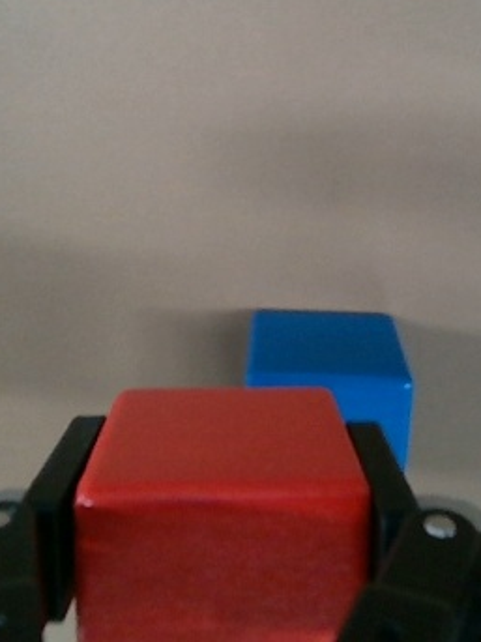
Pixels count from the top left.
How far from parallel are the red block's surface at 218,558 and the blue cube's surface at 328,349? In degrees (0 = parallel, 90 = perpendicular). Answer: 82 degrees
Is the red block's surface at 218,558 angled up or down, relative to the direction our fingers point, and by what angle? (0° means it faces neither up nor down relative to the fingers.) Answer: Down by 1 degree
